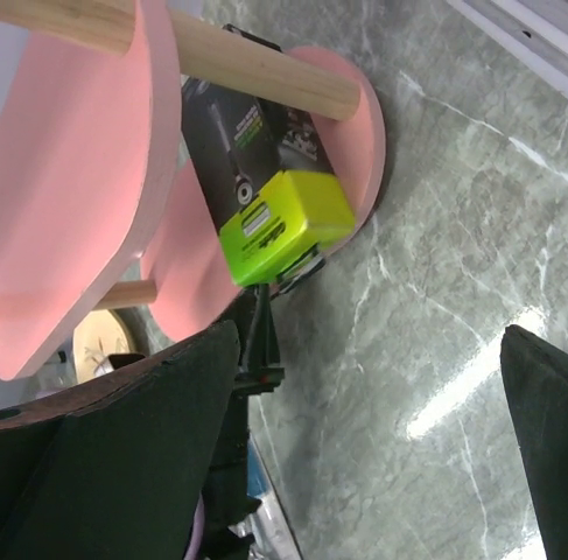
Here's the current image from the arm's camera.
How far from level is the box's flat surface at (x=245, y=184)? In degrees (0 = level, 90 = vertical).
1°.
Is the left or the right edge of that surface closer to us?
The right edge.
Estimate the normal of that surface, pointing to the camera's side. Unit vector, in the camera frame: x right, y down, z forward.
[-0.75, 0.04, -0.66]
